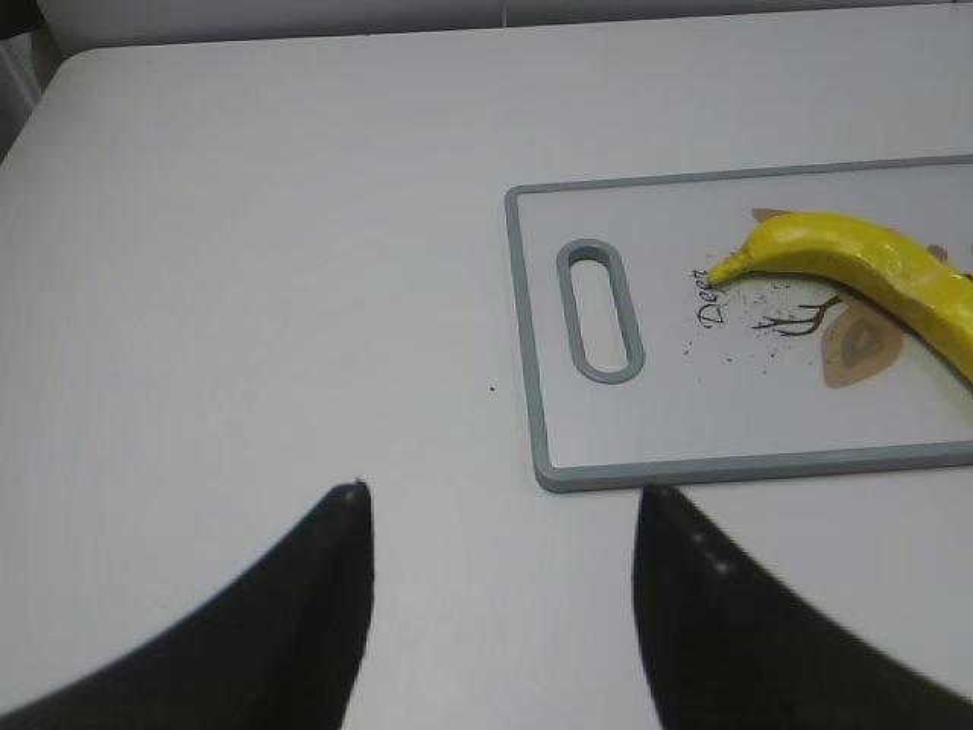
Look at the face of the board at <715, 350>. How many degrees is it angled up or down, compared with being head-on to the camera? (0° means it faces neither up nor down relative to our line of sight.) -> 39° up
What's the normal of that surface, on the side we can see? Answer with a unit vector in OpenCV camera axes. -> x=-0.04, y=-0.60, z=-0.80
